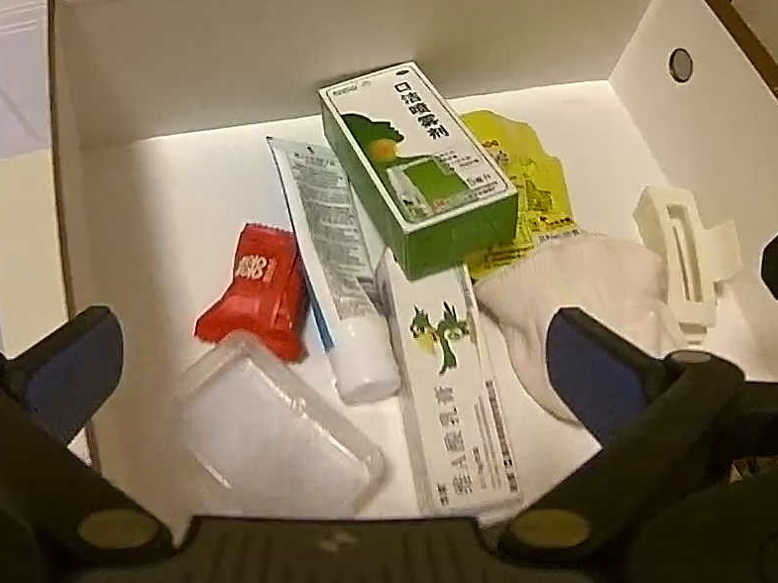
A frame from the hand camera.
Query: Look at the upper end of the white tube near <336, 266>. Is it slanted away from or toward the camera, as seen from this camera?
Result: Away
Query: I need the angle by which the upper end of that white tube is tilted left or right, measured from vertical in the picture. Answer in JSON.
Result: {"direction": "left", "degrees": 15}
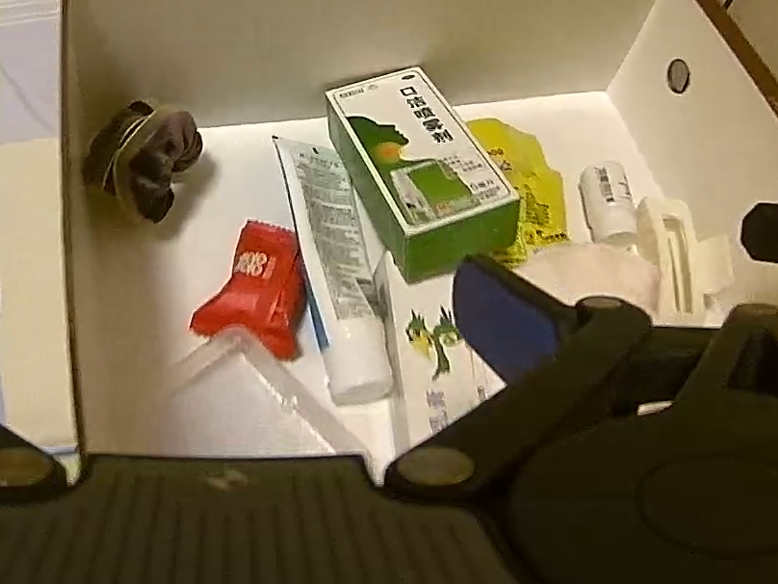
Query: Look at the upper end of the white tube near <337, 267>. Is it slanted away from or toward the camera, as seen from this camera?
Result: Away
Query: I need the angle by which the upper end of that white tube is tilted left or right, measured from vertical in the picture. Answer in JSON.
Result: {"direction": "left", "degrees": 12}
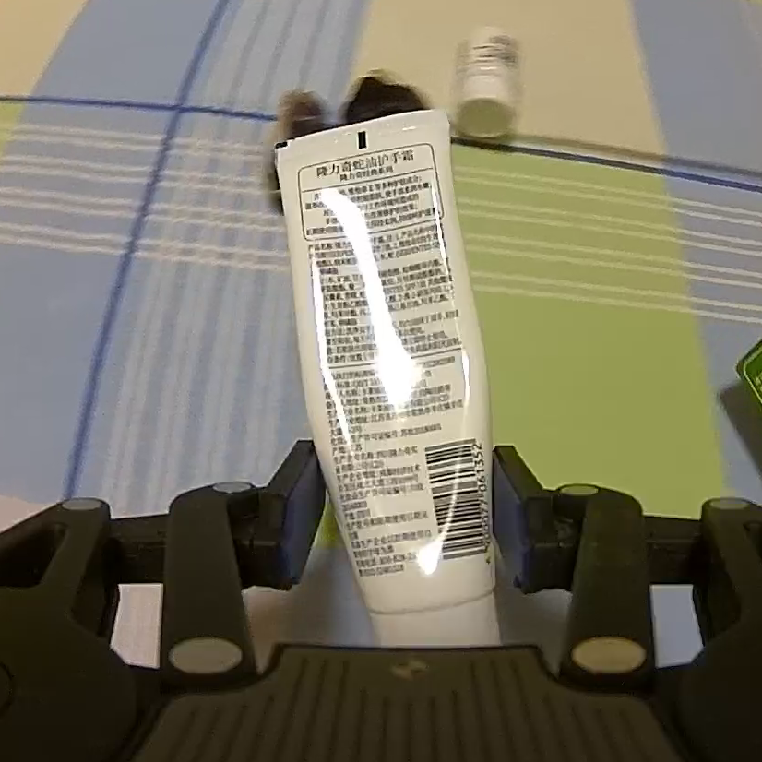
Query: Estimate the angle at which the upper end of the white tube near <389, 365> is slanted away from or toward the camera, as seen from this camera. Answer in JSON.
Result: {"direction": "away", "degrees": 12}
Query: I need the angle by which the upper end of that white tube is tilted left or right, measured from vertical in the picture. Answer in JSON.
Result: {"direction": "left", "degrees": 9}
